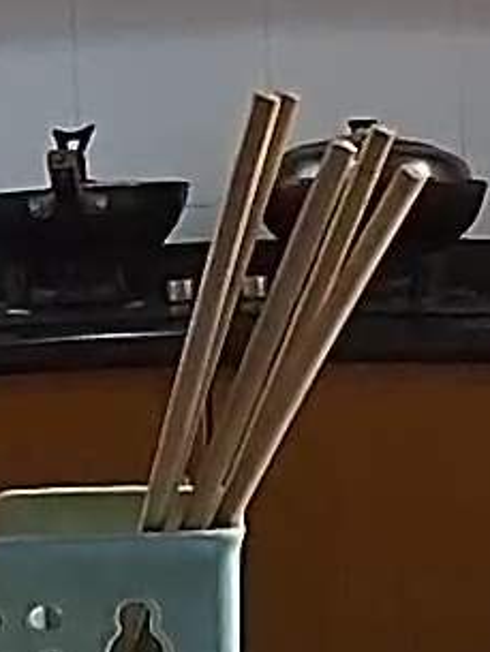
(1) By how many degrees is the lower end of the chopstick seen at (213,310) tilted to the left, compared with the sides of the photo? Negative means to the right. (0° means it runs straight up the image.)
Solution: 16
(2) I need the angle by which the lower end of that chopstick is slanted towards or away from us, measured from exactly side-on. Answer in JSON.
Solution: {"direction": "away", "degrees": 21}
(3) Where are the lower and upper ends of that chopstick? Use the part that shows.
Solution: (152,531) and (277,91)
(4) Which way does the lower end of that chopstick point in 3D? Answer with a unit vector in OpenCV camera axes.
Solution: (-0.26, 0.90, 0.35)
